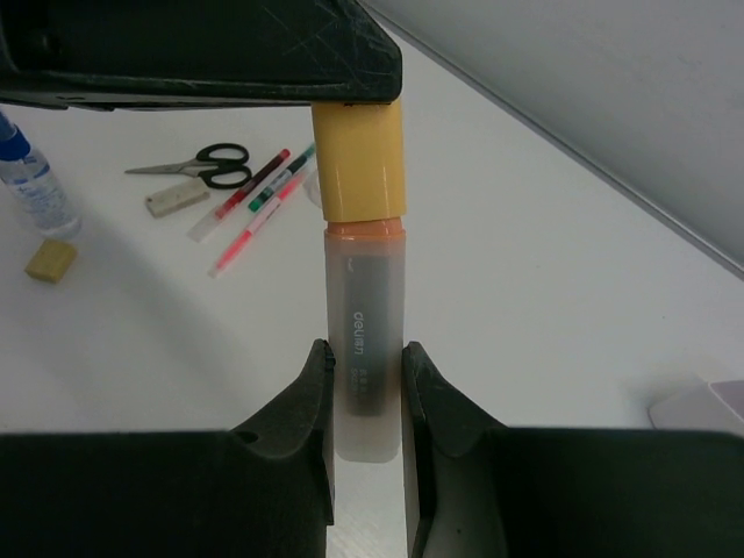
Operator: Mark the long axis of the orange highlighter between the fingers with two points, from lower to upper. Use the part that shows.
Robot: [366, 462] and [362, 102]
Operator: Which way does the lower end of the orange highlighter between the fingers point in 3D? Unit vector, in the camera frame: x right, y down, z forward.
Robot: x=0.01, y=0.97, z=0.26
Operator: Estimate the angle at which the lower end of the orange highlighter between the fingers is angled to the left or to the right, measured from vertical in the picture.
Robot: Right by 1°
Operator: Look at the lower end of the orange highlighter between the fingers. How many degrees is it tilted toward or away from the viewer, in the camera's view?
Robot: Away by 18°
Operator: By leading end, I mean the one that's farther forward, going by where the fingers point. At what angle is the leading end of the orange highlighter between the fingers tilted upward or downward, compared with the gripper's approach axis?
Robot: Up by 57°
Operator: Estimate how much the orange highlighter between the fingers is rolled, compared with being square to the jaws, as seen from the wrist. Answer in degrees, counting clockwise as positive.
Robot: 0
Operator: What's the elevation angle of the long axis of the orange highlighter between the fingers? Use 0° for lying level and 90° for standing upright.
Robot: 45°
